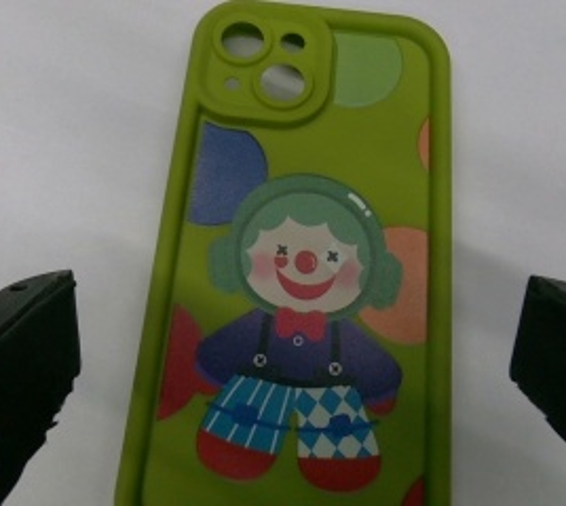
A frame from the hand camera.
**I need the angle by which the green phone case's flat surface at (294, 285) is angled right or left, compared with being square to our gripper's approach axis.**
2° left

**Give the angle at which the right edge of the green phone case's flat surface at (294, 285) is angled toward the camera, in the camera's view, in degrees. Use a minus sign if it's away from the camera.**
-4

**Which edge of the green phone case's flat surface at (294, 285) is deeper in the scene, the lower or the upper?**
Upper

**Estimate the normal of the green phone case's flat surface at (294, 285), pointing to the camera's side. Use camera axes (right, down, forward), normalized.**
x=0.05, y=-0.25, z=-0.97

